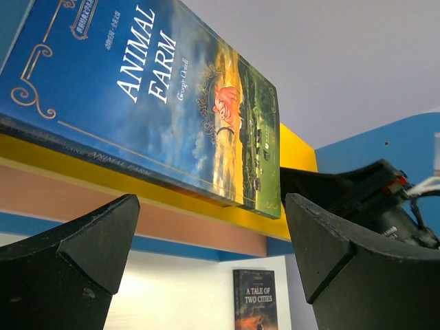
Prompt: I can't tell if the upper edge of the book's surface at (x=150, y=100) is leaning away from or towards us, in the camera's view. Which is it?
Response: Away from us

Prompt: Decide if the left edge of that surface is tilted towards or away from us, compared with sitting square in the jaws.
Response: Towards us

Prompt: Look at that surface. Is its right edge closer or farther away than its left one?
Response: Farther away

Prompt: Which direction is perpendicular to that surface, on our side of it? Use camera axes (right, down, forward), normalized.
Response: x=0.69, y=-0.18, z=-0.70

